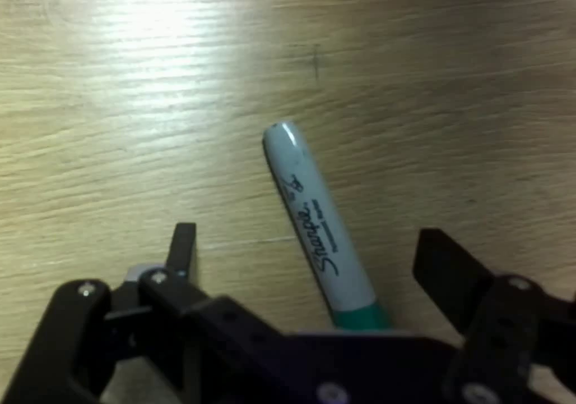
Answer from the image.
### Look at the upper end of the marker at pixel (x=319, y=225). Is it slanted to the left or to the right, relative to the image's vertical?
to the left

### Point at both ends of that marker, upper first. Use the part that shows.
(x=274, y=124) and (x=366, y=335)

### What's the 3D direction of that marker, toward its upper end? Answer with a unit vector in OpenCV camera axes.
[-0.39, -0.92, -0.03]

